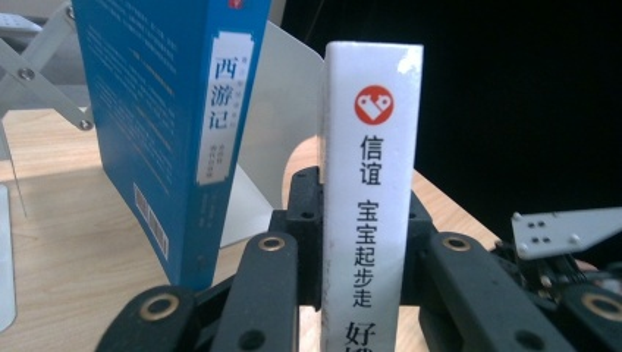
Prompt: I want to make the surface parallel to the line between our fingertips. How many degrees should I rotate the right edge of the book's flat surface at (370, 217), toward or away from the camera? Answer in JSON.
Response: {"turn": "none", "degrees": 0}

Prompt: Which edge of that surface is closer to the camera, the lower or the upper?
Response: The upper edge

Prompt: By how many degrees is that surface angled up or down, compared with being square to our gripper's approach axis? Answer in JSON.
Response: {"direction": "up", "degrees": 3}

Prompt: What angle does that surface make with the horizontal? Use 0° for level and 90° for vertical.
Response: 70 degrees

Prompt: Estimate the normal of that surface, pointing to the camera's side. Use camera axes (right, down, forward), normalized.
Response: (-0.01, 0.27, -0.96)

